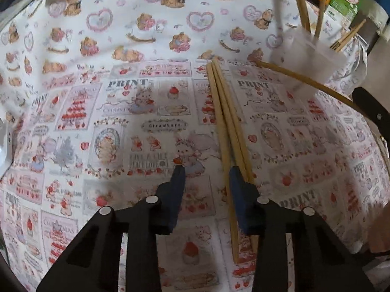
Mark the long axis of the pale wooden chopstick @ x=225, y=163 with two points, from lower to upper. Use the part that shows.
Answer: x=236, y=263 and x=210, y=63
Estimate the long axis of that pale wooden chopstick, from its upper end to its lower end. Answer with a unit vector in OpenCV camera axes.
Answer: x=0.04, y=0.90, z=-0.43
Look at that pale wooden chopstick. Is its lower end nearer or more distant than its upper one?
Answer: nearer
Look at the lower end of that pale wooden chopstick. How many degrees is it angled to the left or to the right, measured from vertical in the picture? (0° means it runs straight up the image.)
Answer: right by 7 degrees
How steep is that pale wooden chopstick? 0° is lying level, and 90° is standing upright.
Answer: 1 degree
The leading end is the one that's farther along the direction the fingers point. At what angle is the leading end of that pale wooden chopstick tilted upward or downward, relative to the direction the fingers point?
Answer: up by 43 degrees
